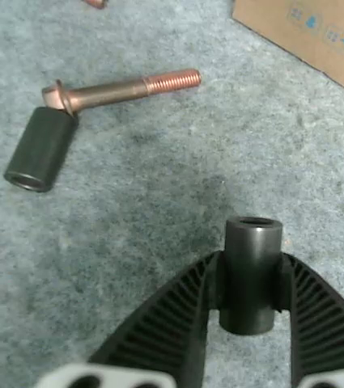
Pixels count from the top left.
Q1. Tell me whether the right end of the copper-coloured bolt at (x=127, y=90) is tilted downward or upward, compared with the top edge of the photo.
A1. up

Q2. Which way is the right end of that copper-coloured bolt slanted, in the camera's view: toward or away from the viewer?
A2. away

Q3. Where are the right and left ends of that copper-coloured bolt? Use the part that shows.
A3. (x=200, y=76) and (x=46, y=106)

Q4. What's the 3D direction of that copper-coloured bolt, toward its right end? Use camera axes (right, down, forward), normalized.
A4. (0.92, -0.33, 0.23)

